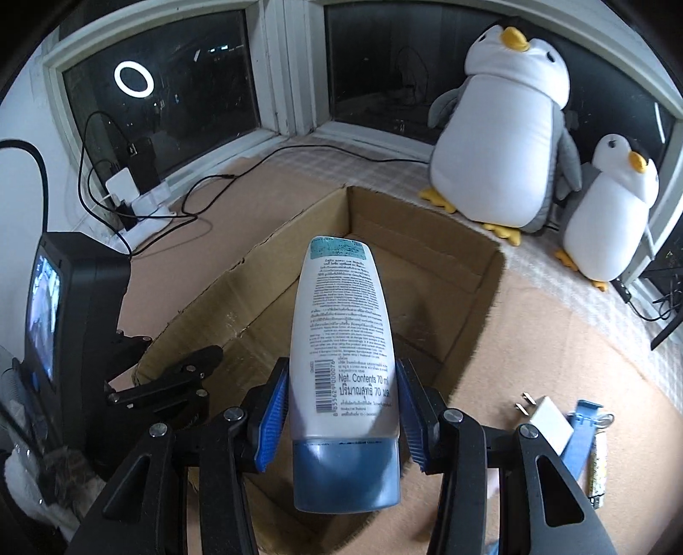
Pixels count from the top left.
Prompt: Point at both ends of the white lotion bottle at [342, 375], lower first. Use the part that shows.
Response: [353, 512] and [332, 235]

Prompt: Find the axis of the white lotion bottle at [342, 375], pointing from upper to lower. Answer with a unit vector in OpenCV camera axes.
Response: (0.07, 0.77, -0.63)

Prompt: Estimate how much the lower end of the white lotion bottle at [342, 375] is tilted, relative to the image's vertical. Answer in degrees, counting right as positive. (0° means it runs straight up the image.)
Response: 4

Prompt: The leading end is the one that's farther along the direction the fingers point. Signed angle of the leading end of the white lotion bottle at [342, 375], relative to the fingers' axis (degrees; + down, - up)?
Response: -40

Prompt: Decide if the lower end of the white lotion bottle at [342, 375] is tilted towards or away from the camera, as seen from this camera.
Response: towards the camera

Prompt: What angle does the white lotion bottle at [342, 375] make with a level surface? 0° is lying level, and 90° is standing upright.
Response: 0 degrees

